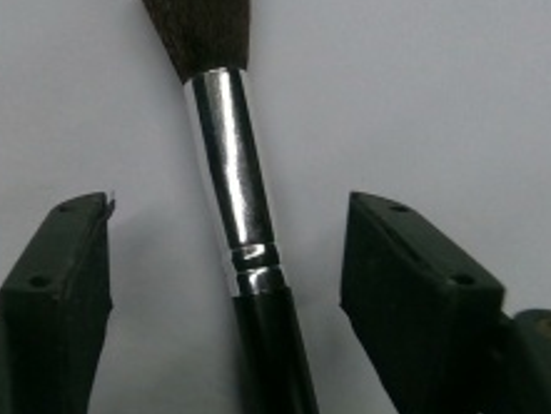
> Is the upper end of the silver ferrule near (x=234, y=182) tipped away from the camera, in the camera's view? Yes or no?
Yes
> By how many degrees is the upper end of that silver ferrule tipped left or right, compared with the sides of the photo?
11 degrees left
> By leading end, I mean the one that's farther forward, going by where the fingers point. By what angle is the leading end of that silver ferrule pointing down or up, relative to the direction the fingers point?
62 degrees up
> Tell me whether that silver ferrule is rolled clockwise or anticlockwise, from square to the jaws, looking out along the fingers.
Anticlockwise
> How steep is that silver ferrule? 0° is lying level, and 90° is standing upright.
1 degree
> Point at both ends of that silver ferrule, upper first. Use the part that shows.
(x=212, y=70) and (x=256, y=293)
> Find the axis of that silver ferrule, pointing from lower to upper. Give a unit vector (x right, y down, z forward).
x=-0.20, y=-0.97, z=0.14
